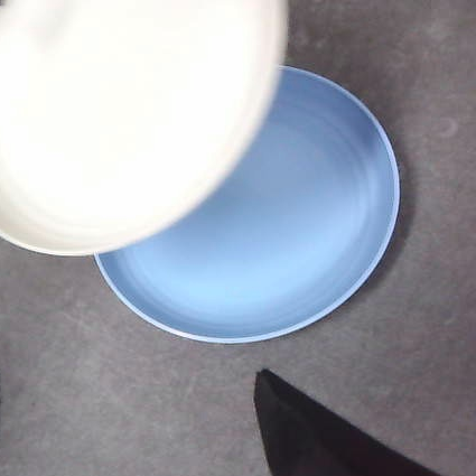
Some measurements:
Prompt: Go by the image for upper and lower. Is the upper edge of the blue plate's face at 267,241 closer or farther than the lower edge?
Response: Farther

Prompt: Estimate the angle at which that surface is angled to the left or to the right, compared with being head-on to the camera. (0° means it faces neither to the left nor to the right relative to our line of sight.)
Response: 5 deg left

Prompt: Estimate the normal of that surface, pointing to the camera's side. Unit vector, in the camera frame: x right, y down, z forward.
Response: (-0.13, -0.36, -0.92)

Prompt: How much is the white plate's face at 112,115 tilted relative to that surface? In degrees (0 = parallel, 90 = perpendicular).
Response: 20 deg

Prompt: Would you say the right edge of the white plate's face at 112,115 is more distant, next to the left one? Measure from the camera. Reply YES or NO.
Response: NO

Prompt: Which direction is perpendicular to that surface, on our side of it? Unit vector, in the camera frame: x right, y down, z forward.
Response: (-0.19, -0.02, -0.98)

